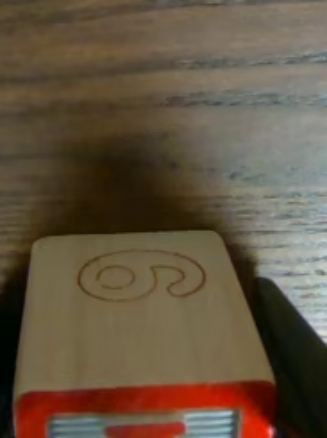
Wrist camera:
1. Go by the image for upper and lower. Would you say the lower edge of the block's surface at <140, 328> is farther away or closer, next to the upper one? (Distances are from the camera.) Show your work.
Normal (right, down, forward): [0.03, -0.77, -0.64]
Result: Closer
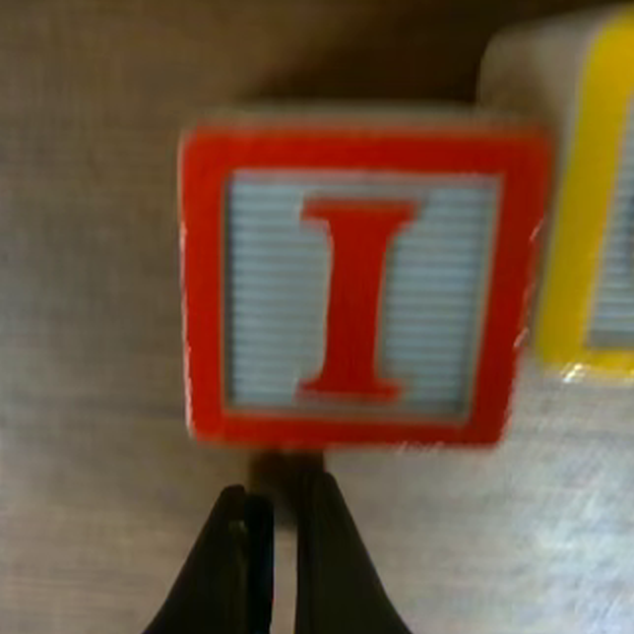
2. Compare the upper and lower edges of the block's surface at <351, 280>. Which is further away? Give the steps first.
Normal (right, down, forward): [0.00, 0.38, -0.93]
Result: Lower
